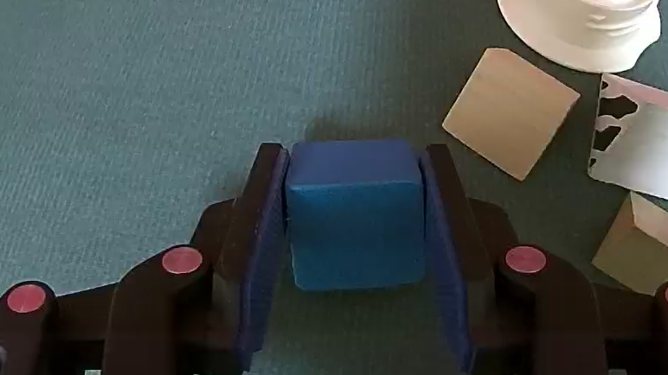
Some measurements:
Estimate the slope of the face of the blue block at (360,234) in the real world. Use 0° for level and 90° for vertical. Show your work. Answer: Normal (right, down, forward): (-0.01, 0.53, -0.85)
Up: (-0.03, -0.42, -0.91)
Result: 57 degrees
